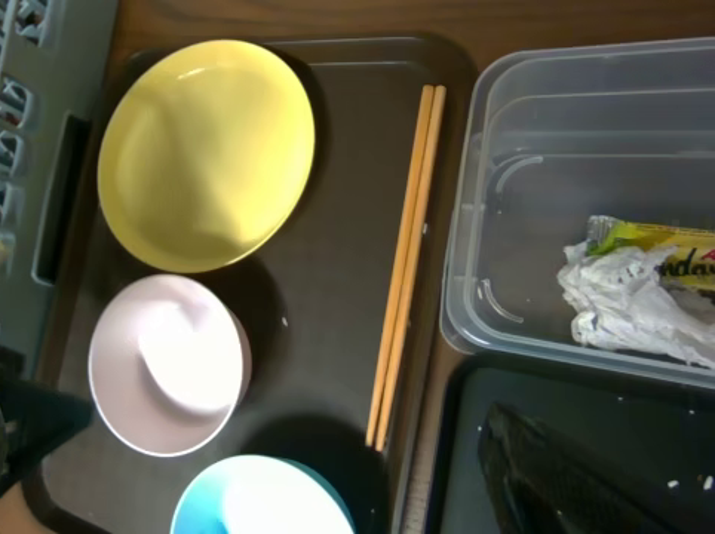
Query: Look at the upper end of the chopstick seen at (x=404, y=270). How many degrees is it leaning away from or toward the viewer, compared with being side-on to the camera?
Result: away from the viewer by 9 degrees
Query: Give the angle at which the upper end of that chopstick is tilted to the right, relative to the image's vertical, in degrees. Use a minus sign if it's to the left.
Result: 9
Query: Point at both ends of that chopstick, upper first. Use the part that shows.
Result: (x=434, y=86) and (x=374, y=449)
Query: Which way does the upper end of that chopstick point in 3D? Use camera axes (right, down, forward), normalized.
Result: x=0.17, y=-0.98, z=0.13
